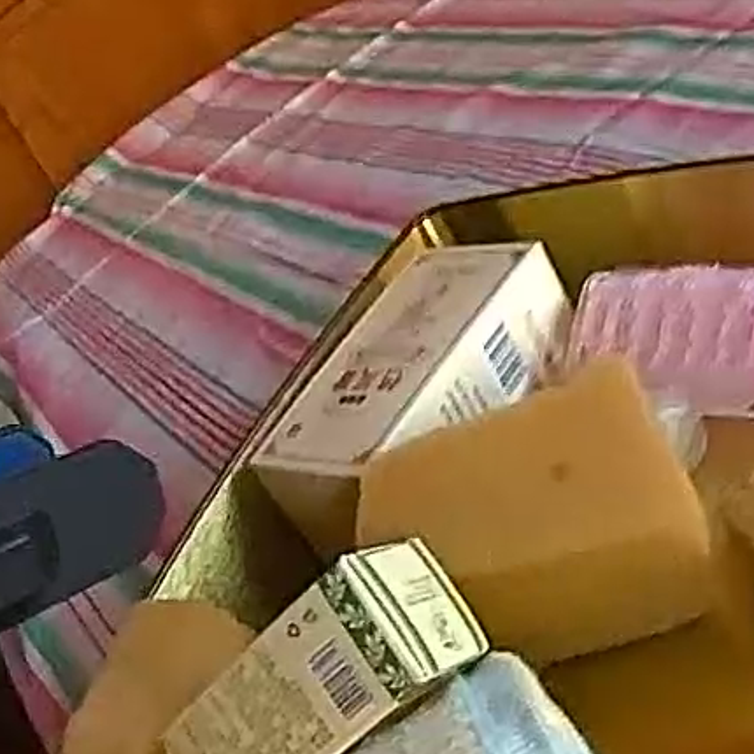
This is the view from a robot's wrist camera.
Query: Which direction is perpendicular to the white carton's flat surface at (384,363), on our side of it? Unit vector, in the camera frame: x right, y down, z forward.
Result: [-0.50, -0.72, -0.49]
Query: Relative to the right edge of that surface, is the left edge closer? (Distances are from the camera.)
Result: no
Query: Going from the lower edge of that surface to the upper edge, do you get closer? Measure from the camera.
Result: no
